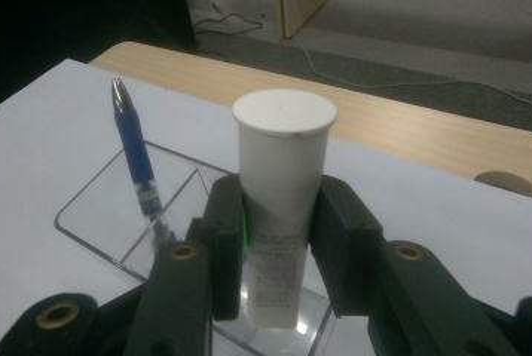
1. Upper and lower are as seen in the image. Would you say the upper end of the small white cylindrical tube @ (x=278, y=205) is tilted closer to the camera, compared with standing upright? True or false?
False
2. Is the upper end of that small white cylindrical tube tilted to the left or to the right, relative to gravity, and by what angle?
8 degrees right
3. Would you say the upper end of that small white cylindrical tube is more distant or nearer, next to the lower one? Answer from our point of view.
Nearer
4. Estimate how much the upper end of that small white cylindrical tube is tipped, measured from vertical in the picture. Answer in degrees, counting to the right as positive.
3
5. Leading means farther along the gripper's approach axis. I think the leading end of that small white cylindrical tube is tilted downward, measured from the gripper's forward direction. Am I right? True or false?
True
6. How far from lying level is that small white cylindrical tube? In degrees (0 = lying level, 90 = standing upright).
74 degrees
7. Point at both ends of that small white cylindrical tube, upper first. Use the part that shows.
(x=283, y=89) and (x=272, y=328)
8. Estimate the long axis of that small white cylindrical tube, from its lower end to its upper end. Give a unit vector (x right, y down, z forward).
[0.01, -0.80, -0.60]
